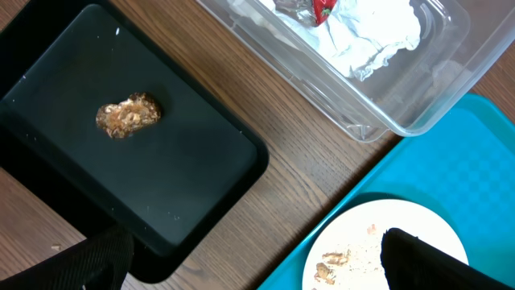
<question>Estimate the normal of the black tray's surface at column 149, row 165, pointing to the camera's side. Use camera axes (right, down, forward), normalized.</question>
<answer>(0.05, 0.02, -1.00)</answer>
